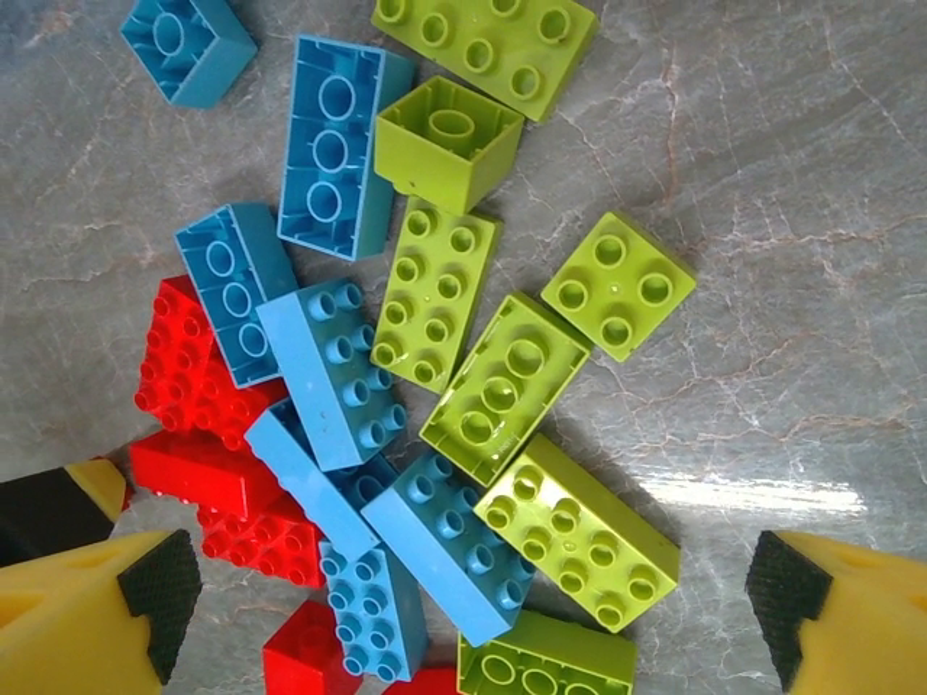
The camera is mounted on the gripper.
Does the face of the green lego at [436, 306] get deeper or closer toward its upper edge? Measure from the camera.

Closer

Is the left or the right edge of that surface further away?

Left

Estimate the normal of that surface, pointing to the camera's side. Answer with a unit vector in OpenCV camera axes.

x=-0.36, y=0.26, z=-0.90

